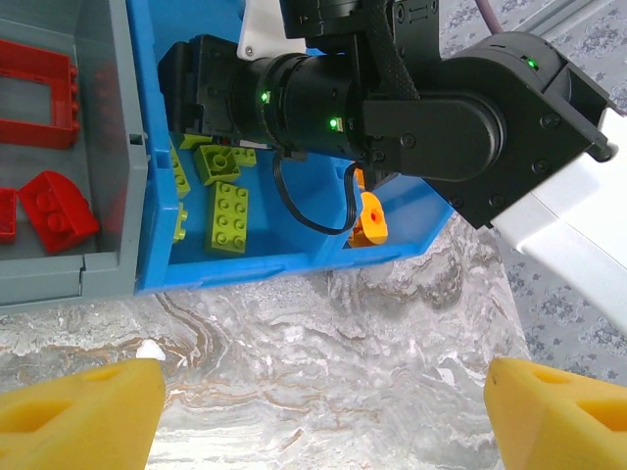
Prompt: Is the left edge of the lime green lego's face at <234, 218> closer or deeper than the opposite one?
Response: closer

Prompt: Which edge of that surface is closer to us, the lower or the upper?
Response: the lower edge

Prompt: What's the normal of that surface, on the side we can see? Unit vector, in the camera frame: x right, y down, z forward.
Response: [0.57, -0.29, -0.77]

